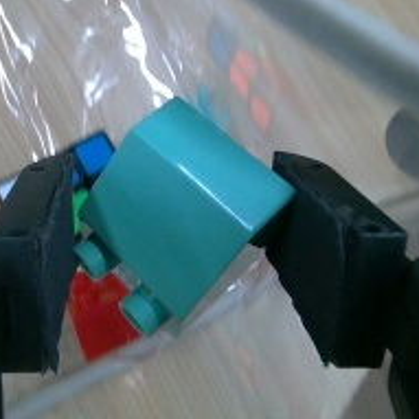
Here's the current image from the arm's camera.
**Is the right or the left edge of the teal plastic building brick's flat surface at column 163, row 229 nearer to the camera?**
right

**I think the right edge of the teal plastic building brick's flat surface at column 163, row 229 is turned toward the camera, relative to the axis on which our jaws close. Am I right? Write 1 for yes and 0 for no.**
1

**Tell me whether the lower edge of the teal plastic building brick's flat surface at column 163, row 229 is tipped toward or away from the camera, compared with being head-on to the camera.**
away

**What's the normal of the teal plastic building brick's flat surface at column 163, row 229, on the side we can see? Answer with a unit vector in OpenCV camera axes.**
x=-0.35, y=0.18, z=-0.92

